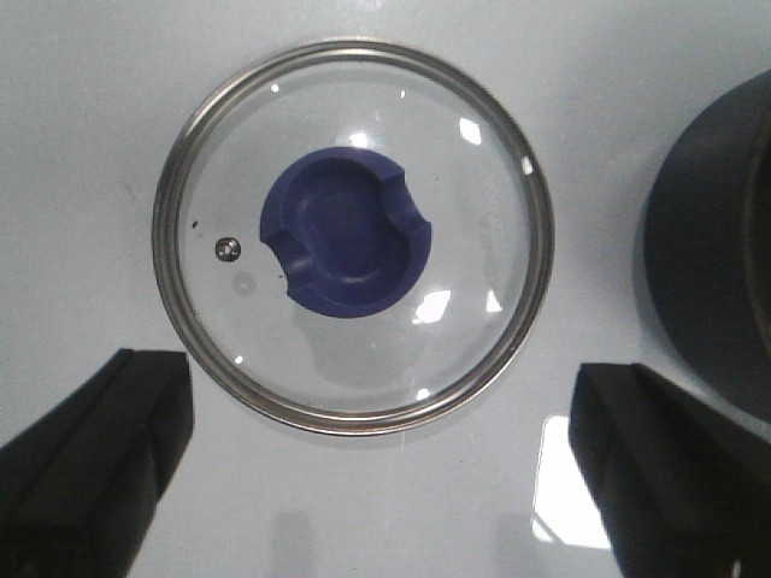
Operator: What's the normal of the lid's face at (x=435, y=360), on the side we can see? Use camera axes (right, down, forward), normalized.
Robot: x=0.00, y=0.04, z=-1.00
